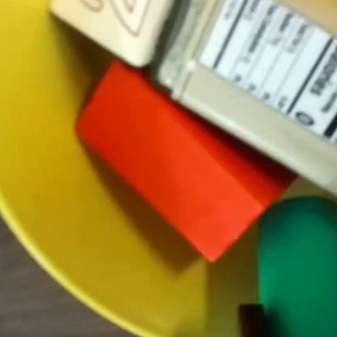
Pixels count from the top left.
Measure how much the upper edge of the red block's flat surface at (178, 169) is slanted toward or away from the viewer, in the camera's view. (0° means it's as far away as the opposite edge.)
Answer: Toward by 15 degrees.
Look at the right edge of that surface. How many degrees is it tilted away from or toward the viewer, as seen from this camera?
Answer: Toward by 26 degrees.
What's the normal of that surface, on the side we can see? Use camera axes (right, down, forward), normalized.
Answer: [-0.44, 0.24, -0.87]
